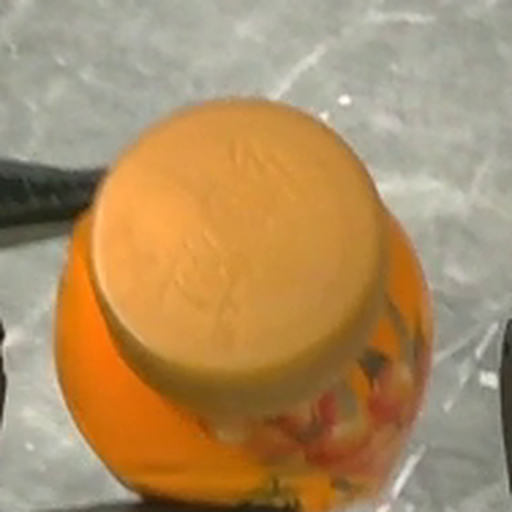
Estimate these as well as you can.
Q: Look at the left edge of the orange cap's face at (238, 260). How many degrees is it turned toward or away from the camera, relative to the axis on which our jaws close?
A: 3 degrees away
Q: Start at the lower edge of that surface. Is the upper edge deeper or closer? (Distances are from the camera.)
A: Deeper
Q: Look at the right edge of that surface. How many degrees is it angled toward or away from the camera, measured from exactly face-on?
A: 6 degrees toward
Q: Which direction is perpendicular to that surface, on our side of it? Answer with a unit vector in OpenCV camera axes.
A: x=-0.09, y=-0.21, z=-0.97
